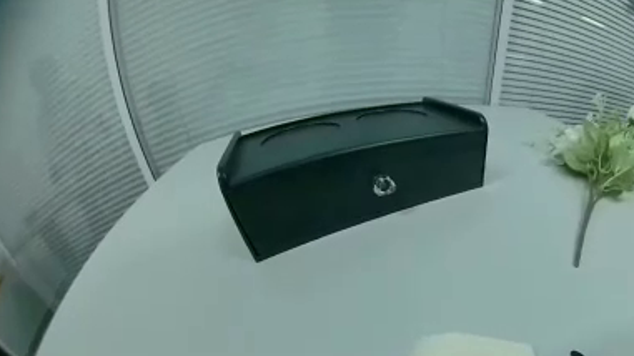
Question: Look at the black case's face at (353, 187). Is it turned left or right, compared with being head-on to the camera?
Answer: Right.

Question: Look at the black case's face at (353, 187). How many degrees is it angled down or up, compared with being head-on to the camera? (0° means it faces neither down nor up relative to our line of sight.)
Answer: 20° down.

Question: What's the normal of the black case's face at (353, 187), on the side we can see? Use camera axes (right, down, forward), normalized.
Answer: [0.14, 0.30, -0.94]

